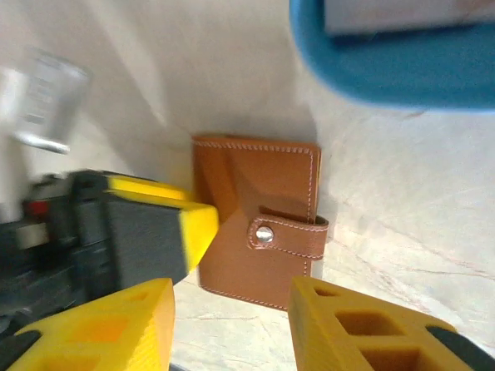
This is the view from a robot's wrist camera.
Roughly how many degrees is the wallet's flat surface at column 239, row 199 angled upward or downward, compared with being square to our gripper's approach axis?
11° up
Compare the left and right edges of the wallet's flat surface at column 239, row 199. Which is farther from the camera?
left
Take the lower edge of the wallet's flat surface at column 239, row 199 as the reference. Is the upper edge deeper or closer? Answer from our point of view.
closer
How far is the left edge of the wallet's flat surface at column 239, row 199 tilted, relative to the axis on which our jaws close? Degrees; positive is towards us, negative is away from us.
-26
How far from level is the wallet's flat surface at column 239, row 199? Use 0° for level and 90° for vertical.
2°
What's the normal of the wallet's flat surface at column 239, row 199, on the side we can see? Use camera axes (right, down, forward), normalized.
x=-0.39, y=0.28, z=-0.88
